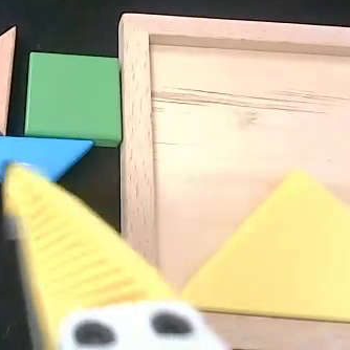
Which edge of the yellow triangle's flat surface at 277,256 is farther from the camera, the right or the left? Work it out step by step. Normal (right, down, forward): x=0.32, y=-0.27, z=-0.91
Result: right
